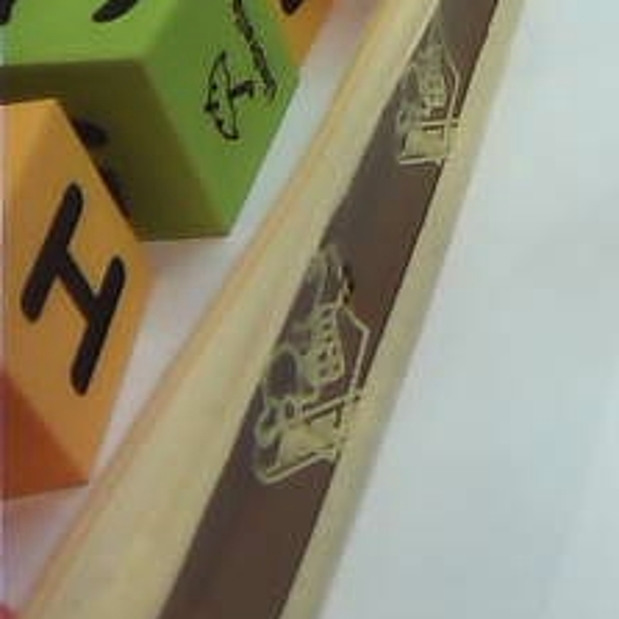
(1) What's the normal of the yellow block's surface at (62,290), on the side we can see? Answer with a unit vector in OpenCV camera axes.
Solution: (0.95, -0.08, -0.30)
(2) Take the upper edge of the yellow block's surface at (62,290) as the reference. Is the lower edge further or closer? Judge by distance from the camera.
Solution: Closer
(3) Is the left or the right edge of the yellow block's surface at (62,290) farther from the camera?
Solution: Right
